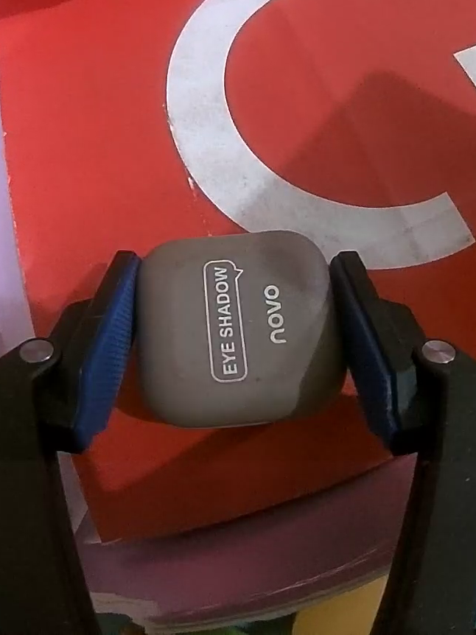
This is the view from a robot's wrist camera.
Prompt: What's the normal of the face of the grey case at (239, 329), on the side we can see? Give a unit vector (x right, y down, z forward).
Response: x=0.02, y=-0.23, z=-0.97

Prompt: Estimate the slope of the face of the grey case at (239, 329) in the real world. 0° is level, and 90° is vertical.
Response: 7°.

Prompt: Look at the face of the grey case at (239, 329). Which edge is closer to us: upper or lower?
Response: Lower.

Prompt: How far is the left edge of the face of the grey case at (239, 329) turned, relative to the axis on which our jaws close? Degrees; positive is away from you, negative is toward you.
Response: 1

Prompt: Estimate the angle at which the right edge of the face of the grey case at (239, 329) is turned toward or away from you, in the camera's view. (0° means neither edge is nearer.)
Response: 1° away.

